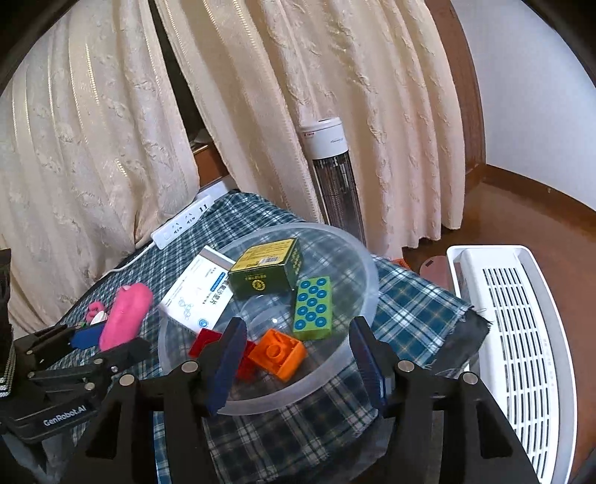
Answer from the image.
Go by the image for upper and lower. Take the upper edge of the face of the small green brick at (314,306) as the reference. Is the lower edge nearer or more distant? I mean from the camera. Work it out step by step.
Normal (right, down, forward): x=-0.29, y=-0.79, z=-0.53
Result: nearer
